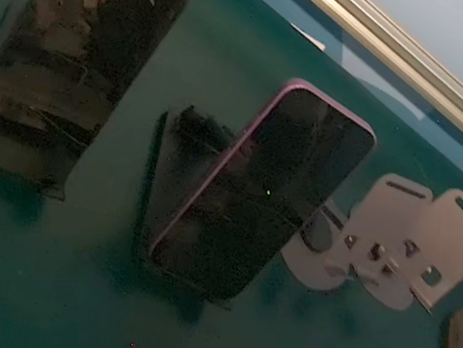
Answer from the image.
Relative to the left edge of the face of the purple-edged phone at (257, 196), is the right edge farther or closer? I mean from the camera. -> farther
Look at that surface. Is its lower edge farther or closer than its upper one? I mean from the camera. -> farther
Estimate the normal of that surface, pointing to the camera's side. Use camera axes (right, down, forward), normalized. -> [0.11, 0.64, -0.76]
